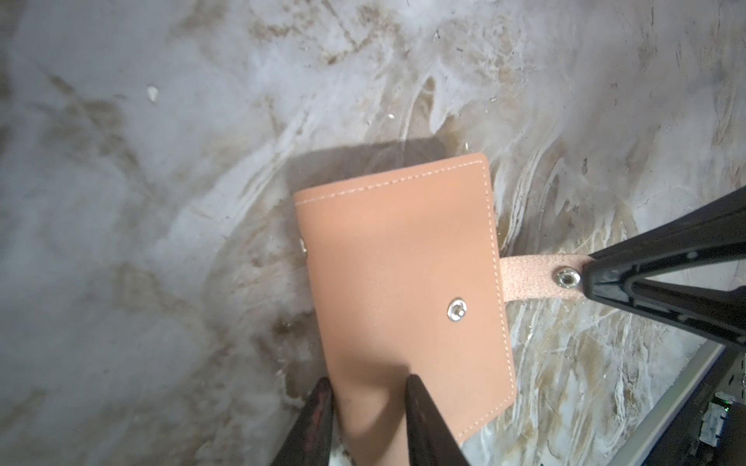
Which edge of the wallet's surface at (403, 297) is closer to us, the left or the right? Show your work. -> Normal (right, down, forward): (0.42, 0.01, -0.91)
Result: The left edge
